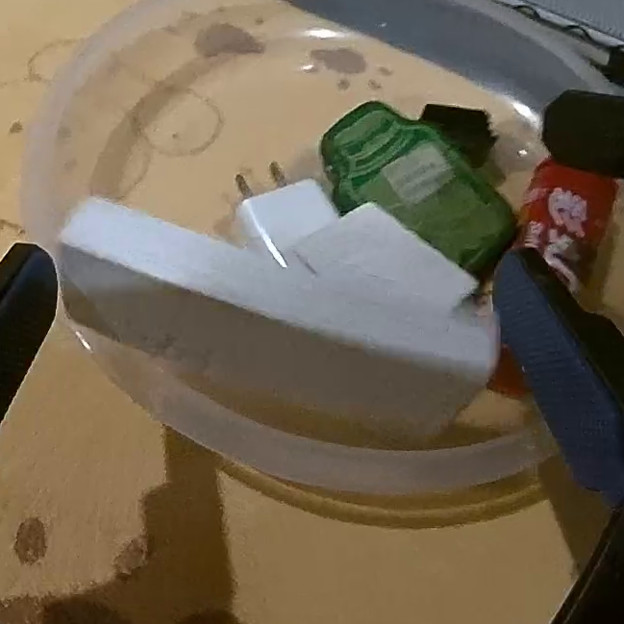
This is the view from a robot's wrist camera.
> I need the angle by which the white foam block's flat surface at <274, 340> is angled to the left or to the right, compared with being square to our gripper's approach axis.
15° left
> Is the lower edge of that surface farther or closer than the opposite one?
Farther
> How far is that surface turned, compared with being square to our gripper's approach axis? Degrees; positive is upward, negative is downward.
-15
